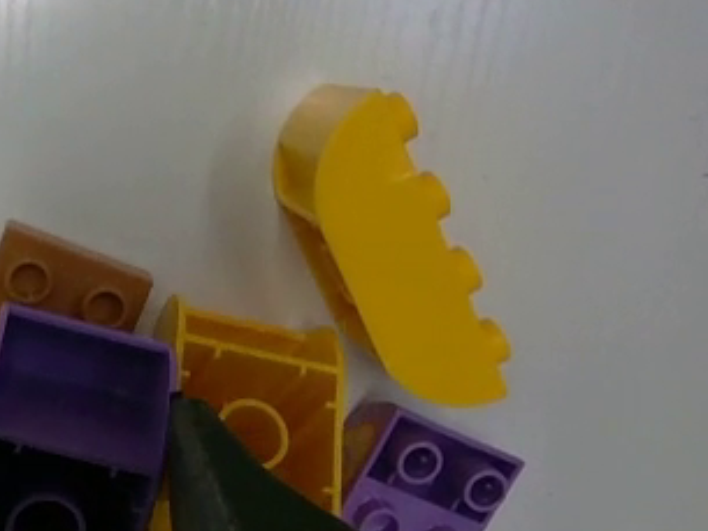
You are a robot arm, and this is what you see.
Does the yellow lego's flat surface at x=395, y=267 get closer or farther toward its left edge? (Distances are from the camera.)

closer

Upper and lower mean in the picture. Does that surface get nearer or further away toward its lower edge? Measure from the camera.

further away

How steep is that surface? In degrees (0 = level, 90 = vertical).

2°

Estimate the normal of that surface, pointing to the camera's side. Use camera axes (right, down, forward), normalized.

x=0.34, y=0.19, z=-0.92

